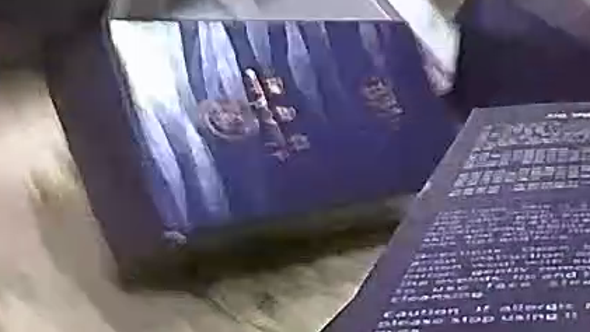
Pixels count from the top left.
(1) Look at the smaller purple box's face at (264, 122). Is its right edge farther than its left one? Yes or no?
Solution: yes
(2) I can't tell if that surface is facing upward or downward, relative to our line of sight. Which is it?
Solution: upward
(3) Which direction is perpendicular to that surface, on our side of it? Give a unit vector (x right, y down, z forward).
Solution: [0.53, -0.47, -0.70]
